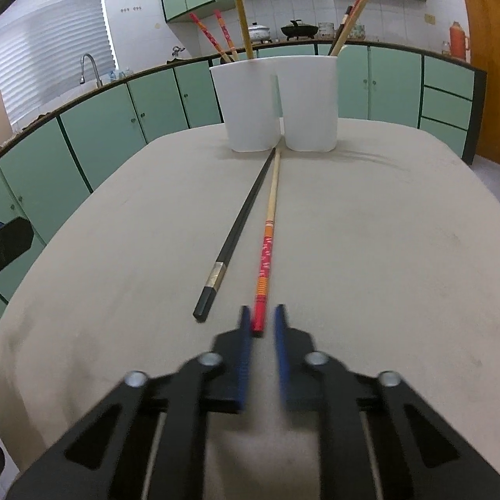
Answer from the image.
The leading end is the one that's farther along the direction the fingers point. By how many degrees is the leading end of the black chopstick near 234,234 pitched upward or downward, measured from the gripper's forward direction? 32 degrees upward
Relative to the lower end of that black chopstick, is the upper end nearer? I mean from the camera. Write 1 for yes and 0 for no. 0
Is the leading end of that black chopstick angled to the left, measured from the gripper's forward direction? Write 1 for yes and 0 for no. 0
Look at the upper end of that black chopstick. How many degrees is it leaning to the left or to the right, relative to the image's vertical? 24 degrees to the right
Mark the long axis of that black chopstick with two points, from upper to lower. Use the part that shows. 275,148 and 197,322
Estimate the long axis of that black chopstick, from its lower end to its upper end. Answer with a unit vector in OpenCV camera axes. x=0.25, y=-0.70, z=0.67
